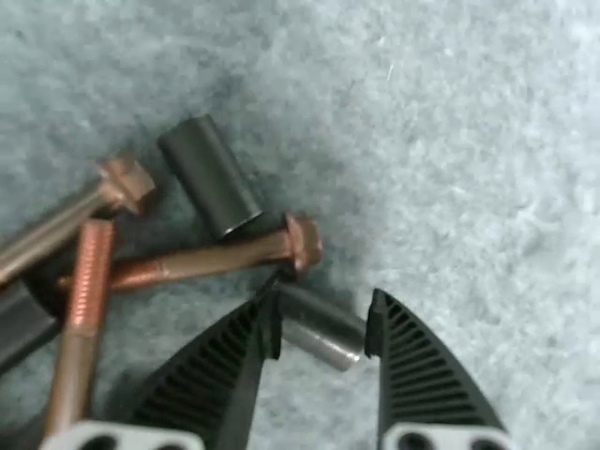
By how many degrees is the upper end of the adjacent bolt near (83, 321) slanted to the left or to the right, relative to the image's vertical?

right by 10°

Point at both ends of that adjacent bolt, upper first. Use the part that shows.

(101, 220) and (64, 435)

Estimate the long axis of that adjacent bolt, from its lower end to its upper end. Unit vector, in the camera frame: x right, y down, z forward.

x=0.16, y=-0.99, z=0.02

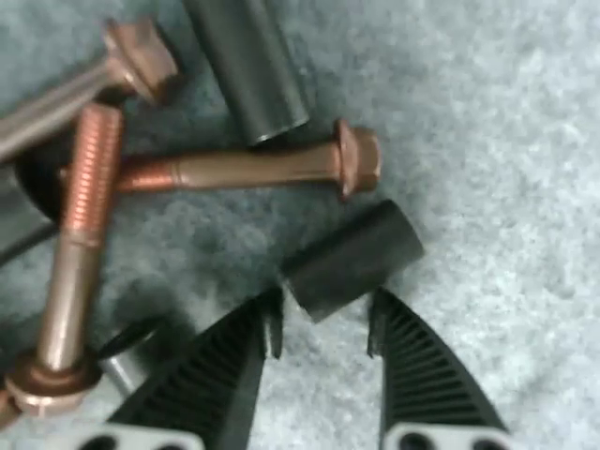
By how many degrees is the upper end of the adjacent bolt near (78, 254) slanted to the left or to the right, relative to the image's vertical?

right by 11°

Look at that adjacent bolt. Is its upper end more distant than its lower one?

no

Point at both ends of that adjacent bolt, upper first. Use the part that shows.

(107, 106) and (48, 415)

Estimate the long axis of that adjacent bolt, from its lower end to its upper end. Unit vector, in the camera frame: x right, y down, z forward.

x=0.30, y=-0.93, z=-0.24

